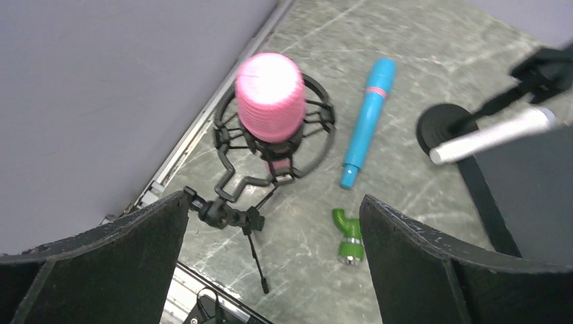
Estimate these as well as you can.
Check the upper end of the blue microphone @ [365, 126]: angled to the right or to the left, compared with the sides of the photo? To the right.
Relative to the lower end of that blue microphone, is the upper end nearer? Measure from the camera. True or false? False.
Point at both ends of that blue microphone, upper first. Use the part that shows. [386, 58] and [346, 188]
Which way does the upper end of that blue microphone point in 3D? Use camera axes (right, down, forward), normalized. (0.33, -0.93, 0.16)
